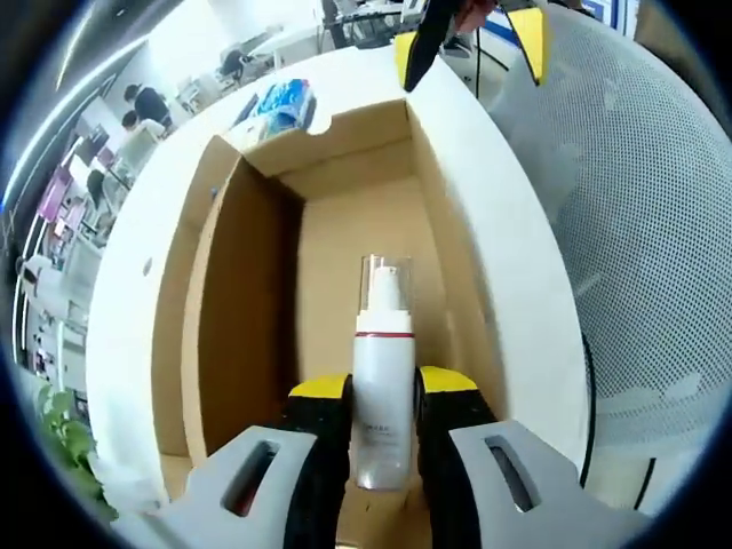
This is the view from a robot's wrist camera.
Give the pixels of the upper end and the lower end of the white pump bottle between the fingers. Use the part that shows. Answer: column 384, row 254 and column 381, row 491
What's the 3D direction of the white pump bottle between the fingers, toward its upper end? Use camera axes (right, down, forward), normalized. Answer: x=0.03, y=-0.91, z=0.41
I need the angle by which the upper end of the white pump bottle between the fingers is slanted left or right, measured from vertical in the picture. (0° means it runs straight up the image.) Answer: 1° right.
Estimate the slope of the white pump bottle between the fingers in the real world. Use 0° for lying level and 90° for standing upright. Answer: 3°.
